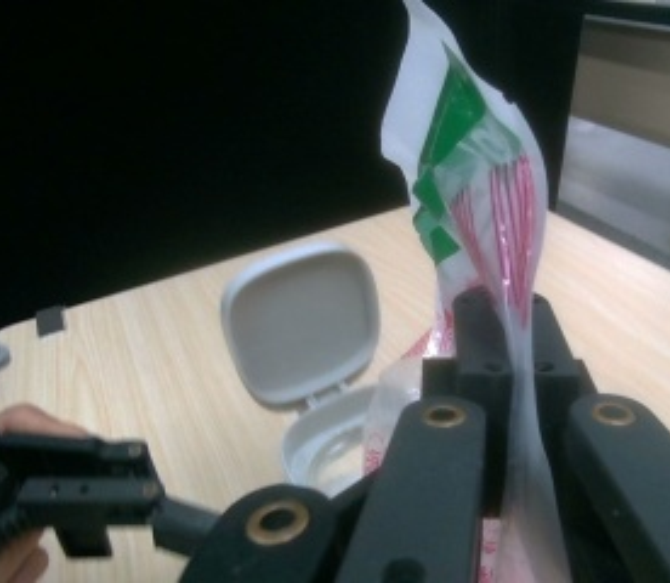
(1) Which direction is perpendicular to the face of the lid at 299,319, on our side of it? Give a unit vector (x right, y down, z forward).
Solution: (0.46, 0.42, -0.78)
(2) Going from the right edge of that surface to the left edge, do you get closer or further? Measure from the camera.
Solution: Closer
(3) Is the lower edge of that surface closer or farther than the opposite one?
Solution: Farther
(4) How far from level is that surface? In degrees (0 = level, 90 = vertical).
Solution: 88 degrees
